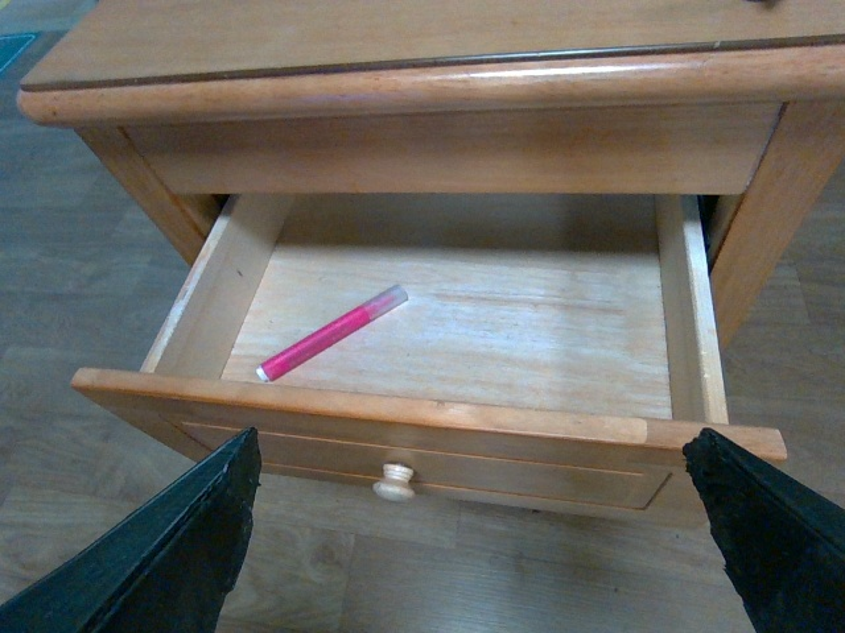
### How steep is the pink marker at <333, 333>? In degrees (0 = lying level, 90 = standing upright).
1 deg

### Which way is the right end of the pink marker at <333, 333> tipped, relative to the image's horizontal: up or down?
up

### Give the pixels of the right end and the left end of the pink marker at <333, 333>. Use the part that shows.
<404, 290> and <259, 377>

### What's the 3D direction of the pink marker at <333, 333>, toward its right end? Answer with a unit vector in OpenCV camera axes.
x=0.84, y=-0.52, z=0.18

